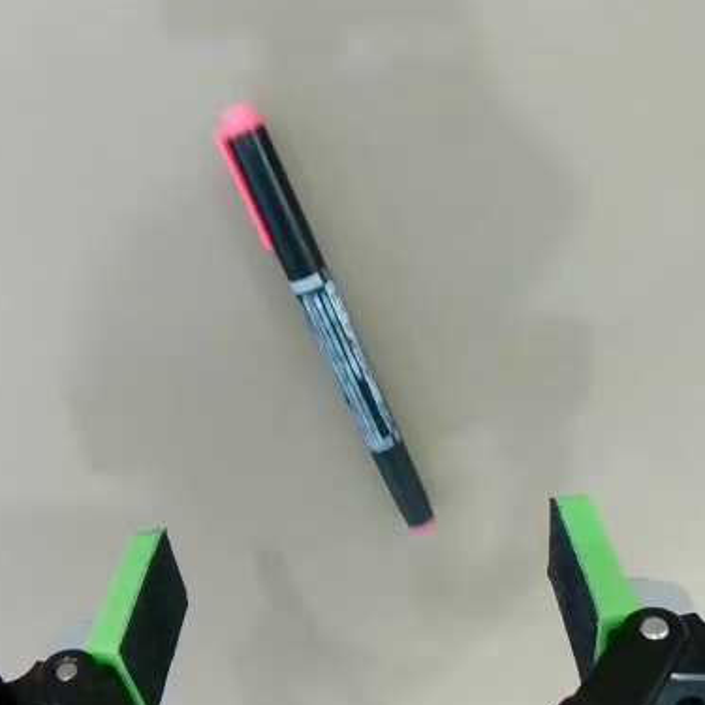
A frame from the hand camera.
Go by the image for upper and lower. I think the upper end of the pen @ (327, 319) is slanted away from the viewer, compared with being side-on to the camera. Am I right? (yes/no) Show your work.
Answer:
Ends: upper (230, 108); lower (425, 531)
Axis, lower to upper (right, down, forward): x=-0.39, y=-0.85, z=-0.34
Result: No
